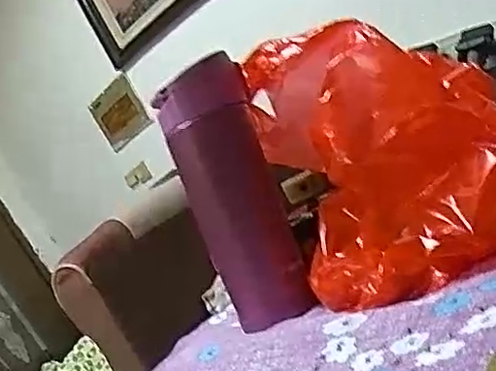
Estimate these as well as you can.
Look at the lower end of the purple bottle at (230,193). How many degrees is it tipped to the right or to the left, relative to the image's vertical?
22° right
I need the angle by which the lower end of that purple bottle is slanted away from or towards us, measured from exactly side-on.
2° towards
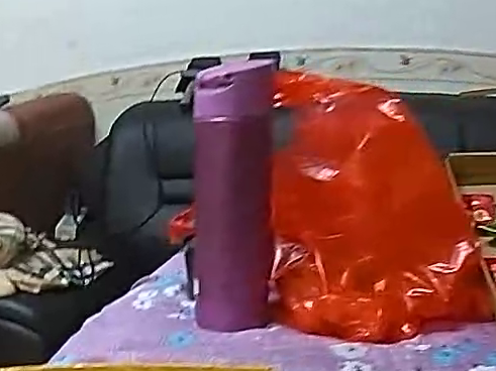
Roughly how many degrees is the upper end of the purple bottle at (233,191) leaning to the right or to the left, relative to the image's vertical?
0°
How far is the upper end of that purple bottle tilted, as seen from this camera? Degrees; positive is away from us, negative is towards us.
-6
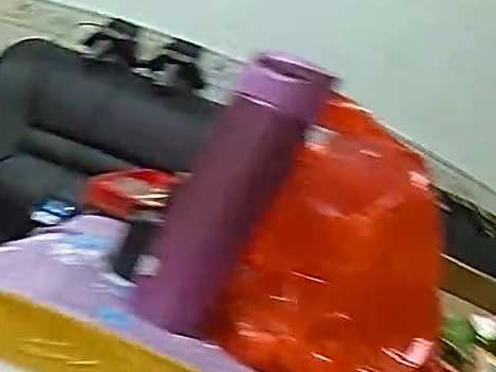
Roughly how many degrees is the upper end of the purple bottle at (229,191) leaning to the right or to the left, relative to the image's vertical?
28° right
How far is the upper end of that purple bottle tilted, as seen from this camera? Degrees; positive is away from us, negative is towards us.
-1
